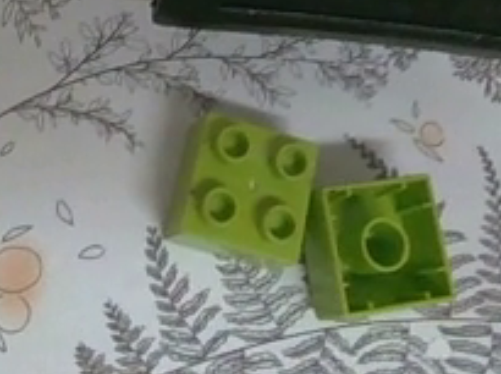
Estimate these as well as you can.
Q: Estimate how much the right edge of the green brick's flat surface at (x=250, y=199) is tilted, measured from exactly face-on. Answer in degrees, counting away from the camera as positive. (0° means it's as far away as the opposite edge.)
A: 17
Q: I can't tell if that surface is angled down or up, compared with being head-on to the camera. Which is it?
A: up
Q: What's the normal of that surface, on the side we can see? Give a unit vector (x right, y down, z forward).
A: x=0.29, y=-0.15, z=-0.94
